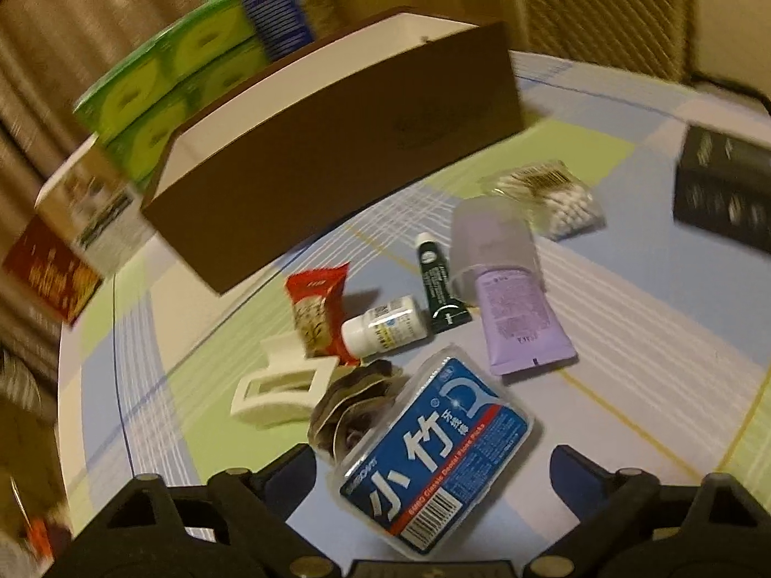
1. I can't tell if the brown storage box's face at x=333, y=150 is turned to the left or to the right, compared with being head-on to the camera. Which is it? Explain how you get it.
Normal (right, down, forward): [0.33, 0.63, -0.71]
Result: right
